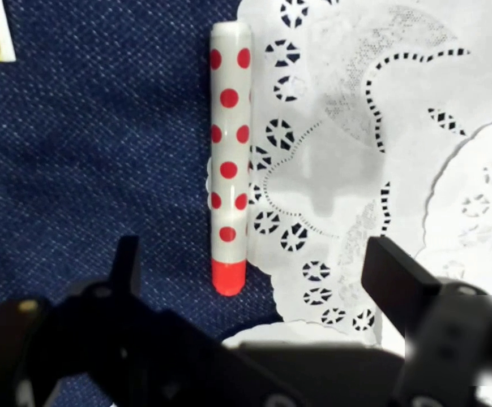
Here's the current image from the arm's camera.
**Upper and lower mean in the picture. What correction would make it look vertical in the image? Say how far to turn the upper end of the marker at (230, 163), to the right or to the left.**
turn it 1 degree left

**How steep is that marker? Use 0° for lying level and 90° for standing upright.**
0 degrees

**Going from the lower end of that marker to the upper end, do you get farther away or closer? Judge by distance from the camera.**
closer

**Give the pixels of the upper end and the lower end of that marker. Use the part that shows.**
(233, 21) and (226, 295)

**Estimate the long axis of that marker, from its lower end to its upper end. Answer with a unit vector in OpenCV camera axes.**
x=0.04, y=-0.93, z=-0.36

